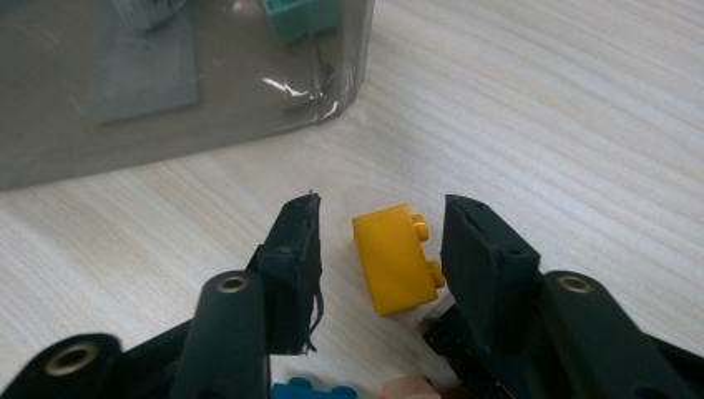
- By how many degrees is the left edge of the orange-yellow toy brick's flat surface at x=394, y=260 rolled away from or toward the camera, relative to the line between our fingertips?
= 5 degrees away from the camera
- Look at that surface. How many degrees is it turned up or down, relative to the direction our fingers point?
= 35 degrees up
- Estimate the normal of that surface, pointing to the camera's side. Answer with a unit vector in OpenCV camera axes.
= [-0.08, -0.30, -0.95]
